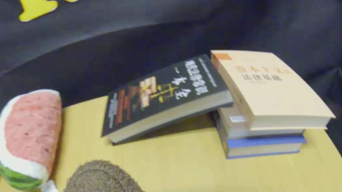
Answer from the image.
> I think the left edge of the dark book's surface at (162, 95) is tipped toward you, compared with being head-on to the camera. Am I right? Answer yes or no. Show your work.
Normal (right, down, forward): [-0.44, -0.68, -0.58]
Result: No.
